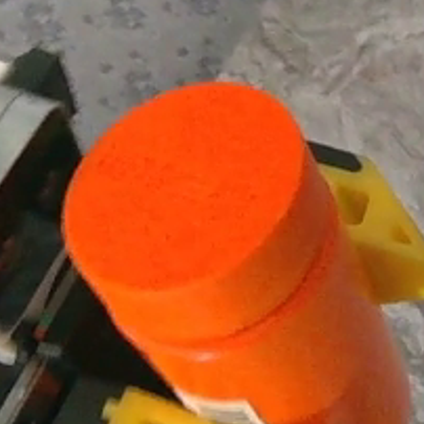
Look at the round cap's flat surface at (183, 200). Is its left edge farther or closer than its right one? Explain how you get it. Normal (right, down, forward): (-0.28, -0.54, -0.79)
Result: Farther
